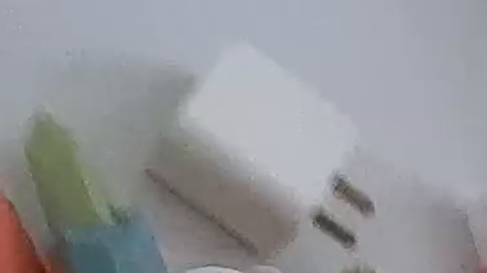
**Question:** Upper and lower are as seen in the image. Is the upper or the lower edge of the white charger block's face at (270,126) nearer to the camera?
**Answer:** the lower edge

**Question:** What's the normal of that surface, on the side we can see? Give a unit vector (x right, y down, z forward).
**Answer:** [0.35, -0.49, -0.80]

